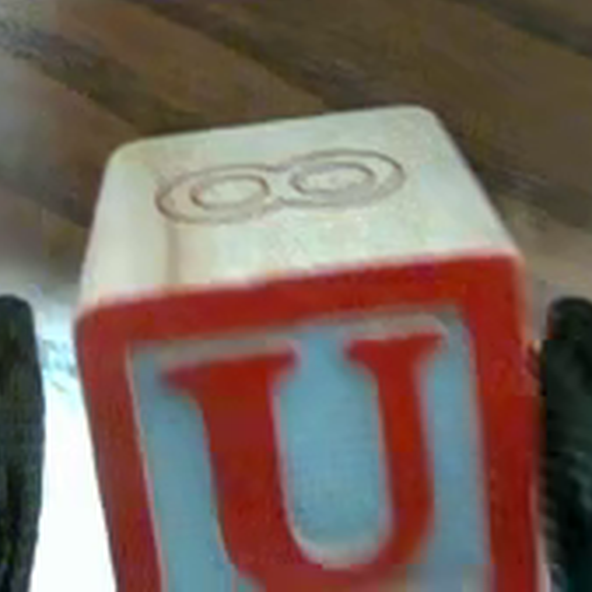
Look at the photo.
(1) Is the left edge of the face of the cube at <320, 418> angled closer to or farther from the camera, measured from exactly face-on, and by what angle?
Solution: 8 degrees closer
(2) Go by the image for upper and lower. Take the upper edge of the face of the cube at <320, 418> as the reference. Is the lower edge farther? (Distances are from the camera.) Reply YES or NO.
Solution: YES
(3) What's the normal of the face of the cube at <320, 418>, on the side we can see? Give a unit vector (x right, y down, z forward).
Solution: x=0.11, y=0.34, z=-0.93
